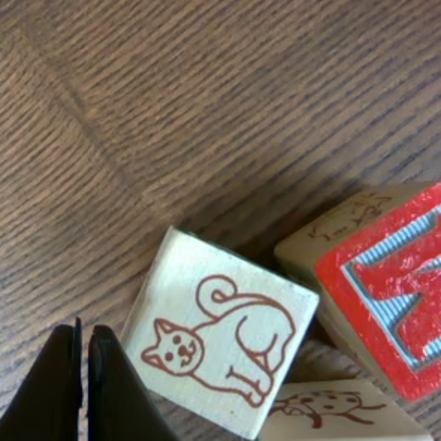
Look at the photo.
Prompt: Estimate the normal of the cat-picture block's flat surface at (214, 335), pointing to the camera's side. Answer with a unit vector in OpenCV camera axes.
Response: x=0.13, y=0.04, z=-0.99

